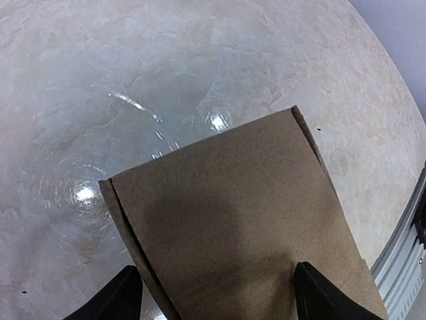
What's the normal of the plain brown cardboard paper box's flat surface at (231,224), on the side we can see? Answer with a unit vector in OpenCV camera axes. (0.26, -0.24, -0.93)
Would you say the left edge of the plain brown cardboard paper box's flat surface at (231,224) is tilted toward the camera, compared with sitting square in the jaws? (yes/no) yes
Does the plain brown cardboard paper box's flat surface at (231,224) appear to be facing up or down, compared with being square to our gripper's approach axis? up
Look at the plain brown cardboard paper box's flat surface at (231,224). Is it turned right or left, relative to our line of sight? right
